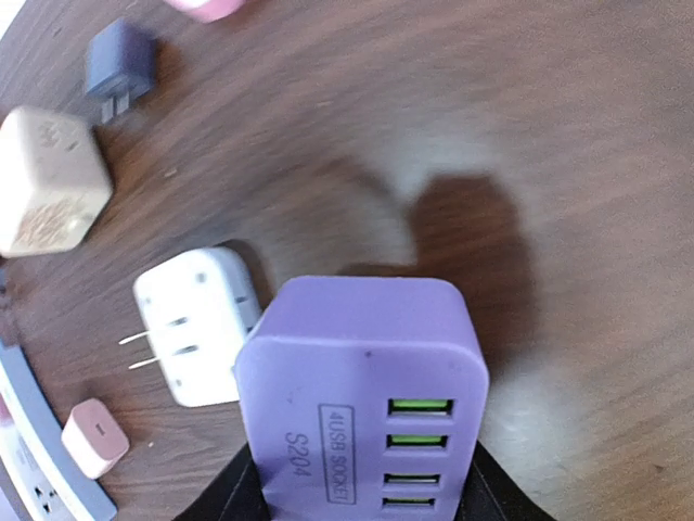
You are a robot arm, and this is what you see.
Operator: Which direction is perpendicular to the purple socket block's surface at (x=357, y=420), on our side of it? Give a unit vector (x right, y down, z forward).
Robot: [-0.11, 0.21, -0.97]
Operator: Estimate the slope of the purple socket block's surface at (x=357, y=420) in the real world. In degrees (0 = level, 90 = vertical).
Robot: 12 degrees.
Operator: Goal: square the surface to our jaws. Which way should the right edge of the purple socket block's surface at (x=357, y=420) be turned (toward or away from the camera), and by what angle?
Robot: Turn it 5 degrees away from the camera.
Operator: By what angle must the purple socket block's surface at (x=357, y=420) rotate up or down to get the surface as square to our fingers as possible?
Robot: Turn it 12 degrees down.
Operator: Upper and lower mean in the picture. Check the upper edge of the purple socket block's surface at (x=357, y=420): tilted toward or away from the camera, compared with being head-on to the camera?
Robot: Toward.
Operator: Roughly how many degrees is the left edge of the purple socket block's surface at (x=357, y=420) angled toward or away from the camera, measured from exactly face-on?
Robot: 6 degrees away.
